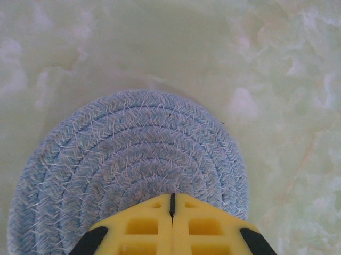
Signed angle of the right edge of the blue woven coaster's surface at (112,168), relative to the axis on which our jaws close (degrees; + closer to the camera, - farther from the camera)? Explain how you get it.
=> Normal (right, down, forward): (0.31, -0.02, -0.95)
Line between the fingertips: (1.00, 0.01, -0.02)
Result: -19
